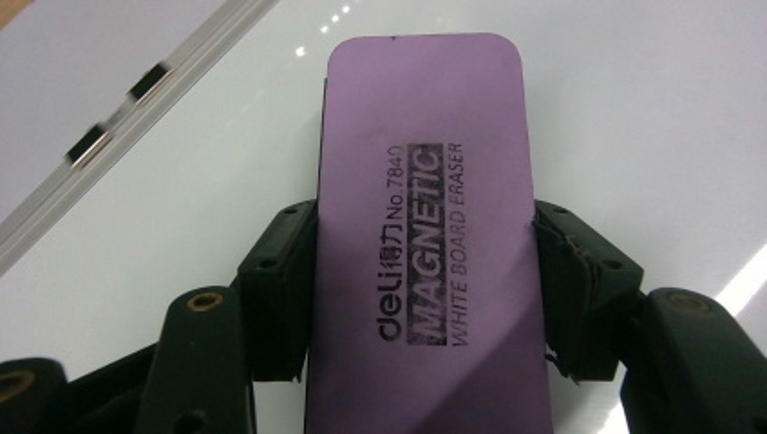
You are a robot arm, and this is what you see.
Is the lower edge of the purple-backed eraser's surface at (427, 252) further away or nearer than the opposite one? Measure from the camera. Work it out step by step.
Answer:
Normal (right, down, forward): (-0.06, -0.26, -0.96)
Result: Nearer.
